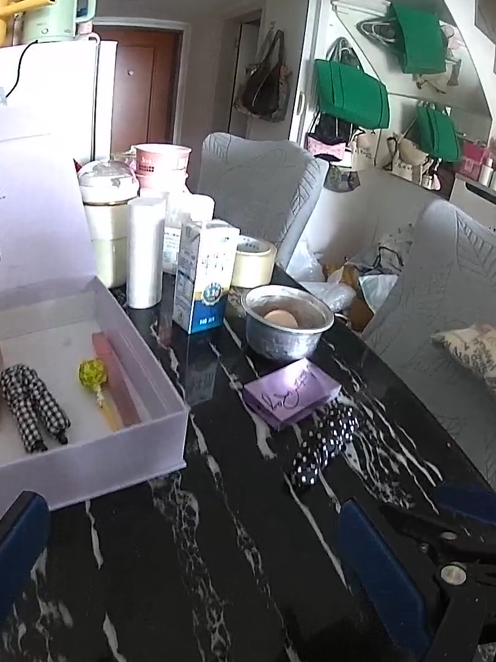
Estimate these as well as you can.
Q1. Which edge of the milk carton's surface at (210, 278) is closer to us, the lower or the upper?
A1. Upper

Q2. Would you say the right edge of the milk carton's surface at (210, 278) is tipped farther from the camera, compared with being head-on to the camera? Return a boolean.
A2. True

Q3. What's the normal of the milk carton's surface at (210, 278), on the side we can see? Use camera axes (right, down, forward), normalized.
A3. [0.62, 0.51, -0.61]

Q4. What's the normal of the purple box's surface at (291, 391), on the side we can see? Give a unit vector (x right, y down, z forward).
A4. [0.20, -0.82, -0.54]

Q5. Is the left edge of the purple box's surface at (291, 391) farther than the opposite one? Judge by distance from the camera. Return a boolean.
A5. False

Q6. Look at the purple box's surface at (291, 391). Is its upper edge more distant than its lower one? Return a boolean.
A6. True

